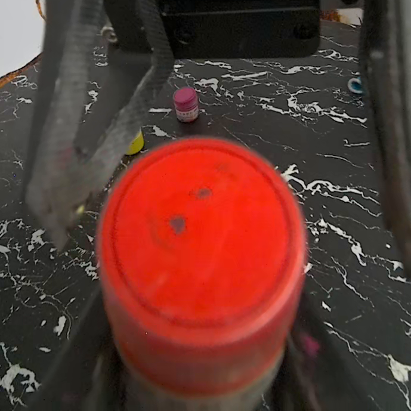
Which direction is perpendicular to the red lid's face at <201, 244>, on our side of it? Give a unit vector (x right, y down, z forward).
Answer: x=0.02, y=-0.53, z=-0.85
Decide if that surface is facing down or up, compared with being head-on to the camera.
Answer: up
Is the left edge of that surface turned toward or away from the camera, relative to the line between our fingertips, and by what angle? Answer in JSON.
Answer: {"direction": "toward", "degrees": 1}
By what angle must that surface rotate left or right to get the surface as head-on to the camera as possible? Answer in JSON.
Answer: {"turn": "left", "degrees": 1}
